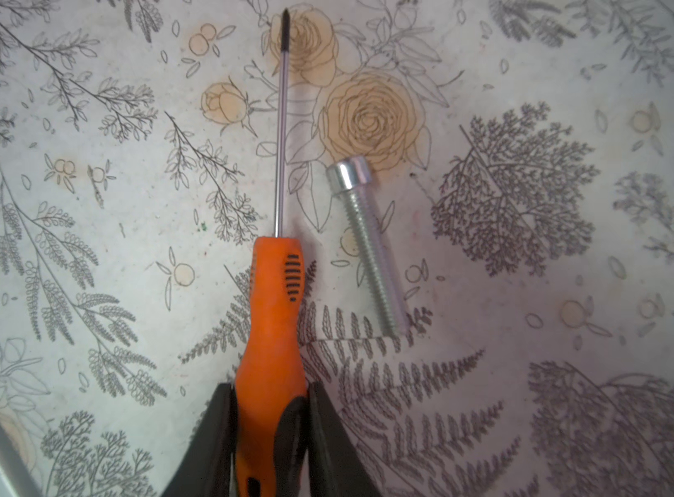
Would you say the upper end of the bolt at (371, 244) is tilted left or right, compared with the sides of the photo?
left
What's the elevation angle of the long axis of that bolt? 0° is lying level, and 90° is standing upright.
0°
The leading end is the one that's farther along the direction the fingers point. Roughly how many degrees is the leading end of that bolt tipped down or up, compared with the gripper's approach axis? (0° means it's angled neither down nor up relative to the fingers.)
up by 58°
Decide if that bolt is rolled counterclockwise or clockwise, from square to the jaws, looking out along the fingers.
counterclockwise
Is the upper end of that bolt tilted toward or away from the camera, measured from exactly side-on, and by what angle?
toward by 2°
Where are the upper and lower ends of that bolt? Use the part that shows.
(344, 159) and (400, 335)
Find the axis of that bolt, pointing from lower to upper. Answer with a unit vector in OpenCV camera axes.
[-0.30, -0.95, -0.01]
